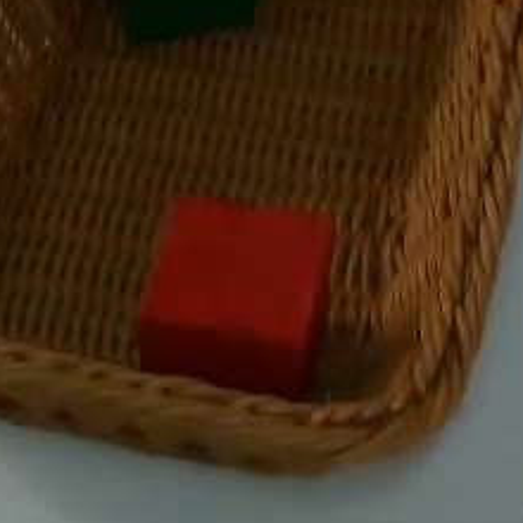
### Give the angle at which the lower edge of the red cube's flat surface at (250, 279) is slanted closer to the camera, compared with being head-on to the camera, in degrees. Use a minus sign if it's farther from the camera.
40

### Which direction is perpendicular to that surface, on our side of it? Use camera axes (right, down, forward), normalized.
[0.00, -0.65, -0.76]

